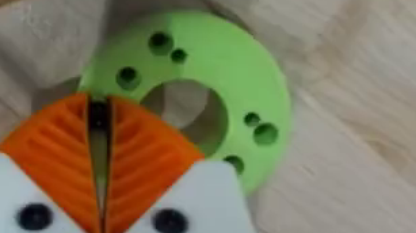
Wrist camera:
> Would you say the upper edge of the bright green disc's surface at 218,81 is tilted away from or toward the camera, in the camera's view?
toward
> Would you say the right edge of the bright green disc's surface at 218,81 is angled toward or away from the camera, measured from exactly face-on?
away
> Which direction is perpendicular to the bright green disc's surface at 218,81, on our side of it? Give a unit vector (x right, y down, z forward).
x=0.19, y=0.34, z=-0.92
